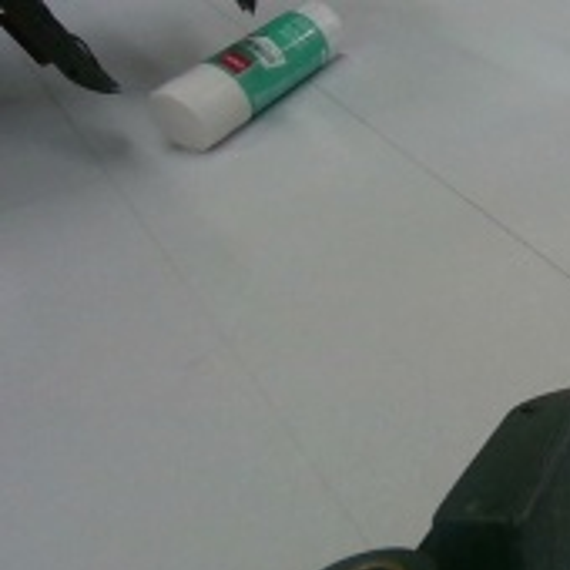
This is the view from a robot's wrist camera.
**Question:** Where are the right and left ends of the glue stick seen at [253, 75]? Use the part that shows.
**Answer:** [341, 25] and [158, 127]

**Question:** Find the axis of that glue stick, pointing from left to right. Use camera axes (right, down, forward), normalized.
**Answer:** (0.62, -0.61, 0.49)

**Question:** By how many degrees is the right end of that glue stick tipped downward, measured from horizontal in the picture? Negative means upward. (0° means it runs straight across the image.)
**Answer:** -29

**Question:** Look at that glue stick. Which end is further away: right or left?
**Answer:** the right end

